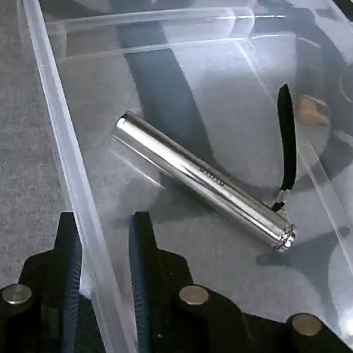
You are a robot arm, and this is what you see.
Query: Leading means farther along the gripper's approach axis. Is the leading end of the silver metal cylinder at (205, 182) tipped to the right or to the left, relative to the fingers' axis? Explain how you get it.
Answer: Ends: left (117, 121); right (292, 243)
Axis, right to left (right, down, forward): x=-0.82, y=-0.57, z=0.02
Fingers: x=-0.18, y=-0.38, z=0.91
Result: Left
